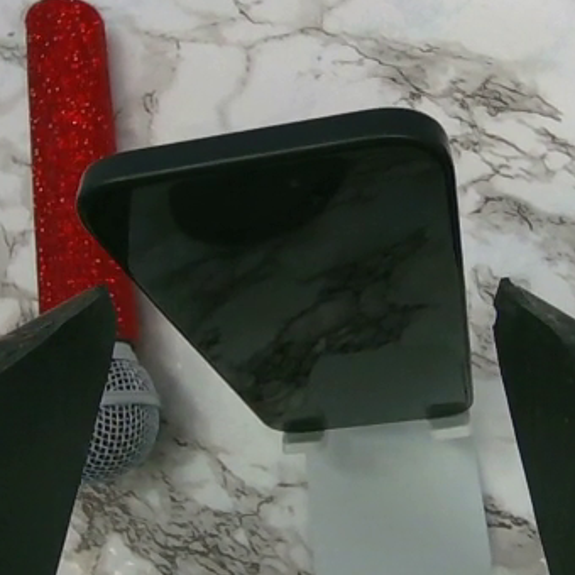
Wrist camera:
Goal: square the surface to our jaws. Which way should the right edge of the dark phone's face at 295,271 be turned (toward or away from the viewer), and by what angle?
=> Turn it 2° toward the viewer
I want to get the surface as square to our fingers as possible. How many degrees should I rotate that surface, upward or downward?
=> Turn it 5° up
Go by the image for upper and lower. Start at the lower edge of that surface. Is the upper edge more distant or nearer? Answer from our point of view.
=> Nearer
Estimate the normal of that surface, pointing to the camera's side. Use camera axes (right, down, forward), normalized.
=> (0.00, 0.87, -0.49)
